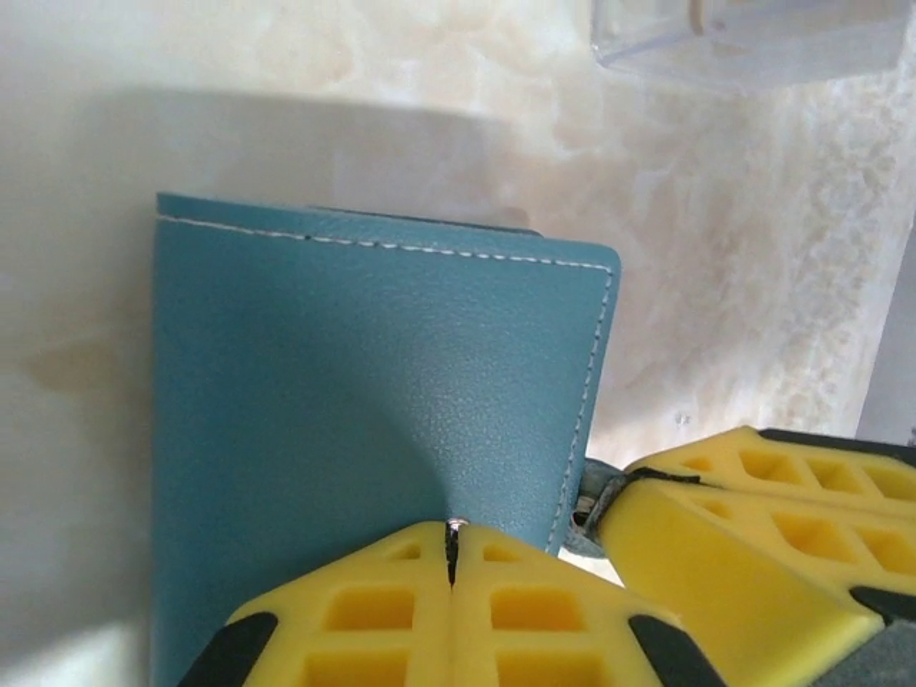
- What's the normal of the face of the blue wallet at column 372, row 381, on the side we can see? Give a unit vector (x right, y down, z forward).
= [0.43, 0.31, -0.85]
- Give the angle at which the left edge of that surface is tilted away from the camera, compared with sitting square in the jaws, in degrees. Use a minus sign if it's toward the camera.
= -25
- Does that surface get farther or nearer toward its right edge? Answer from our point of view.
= farther
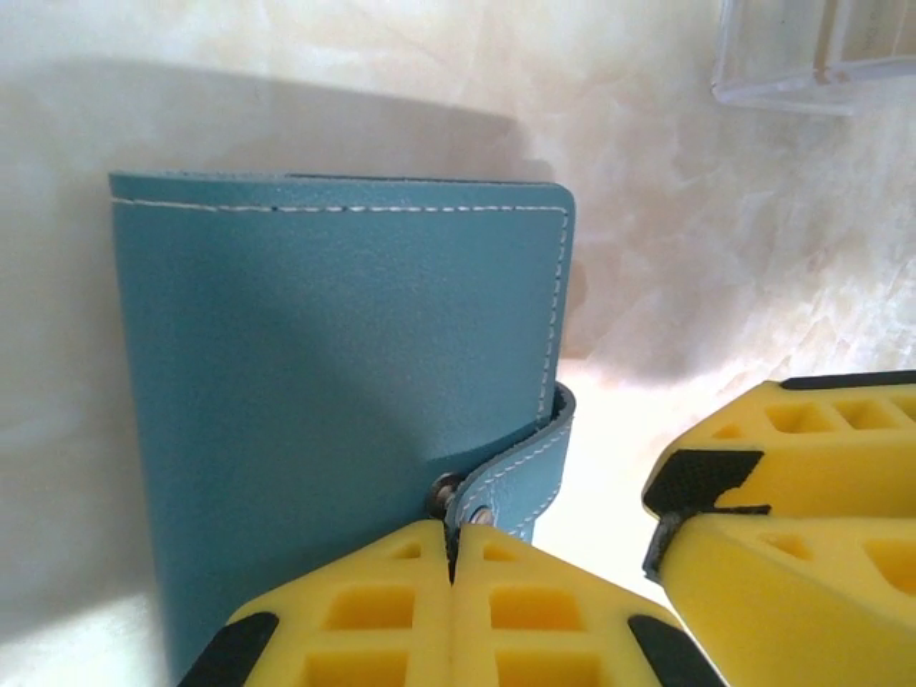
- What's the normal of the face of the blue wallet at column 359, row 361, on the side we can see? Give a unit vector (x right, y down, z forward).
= [0.62, 0.27, -0.74]
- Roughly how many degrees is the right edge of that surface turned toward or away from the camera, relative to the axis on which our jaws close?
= 38° away from the camera
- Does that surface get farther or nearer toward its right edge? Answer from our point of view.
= farther
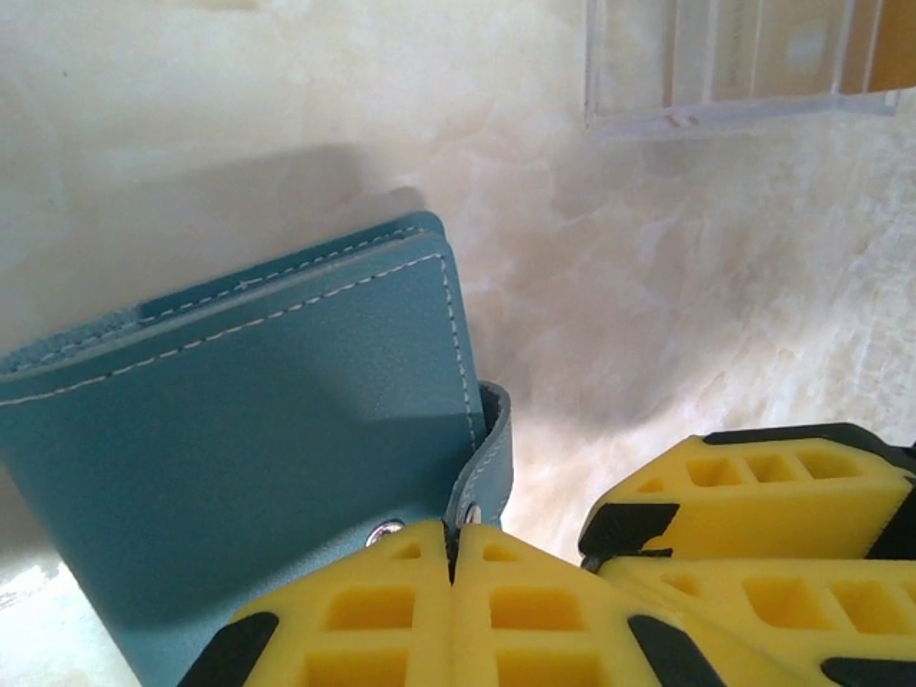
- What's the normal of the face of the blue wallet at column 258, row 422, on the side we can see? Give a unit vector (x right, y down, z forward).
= [0.54, 0.22, -0.81]
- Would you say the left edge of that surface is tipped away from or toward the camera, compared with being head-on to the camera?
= toward the camera
